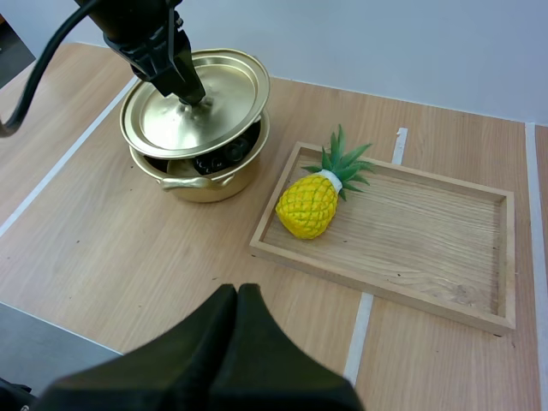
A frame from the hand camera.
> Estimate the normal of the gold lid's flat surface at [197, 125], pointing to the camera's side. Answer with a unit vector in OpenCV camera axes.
(-0.12, -0.51, -0.85)
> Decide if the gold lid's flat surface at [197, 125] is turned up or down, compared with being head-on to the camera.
up
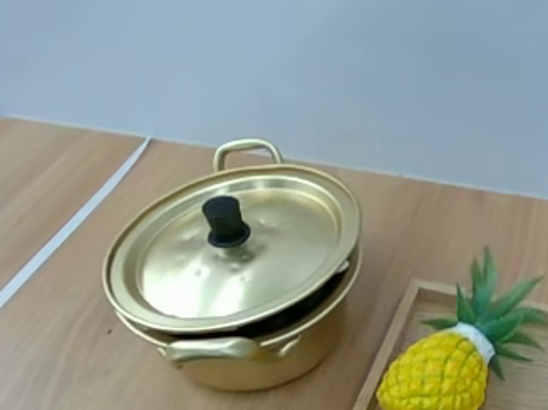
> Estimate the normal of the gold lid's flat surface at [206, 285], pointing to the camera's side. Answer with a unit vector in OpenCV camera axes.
(-0.25, -0.80, -0.55)
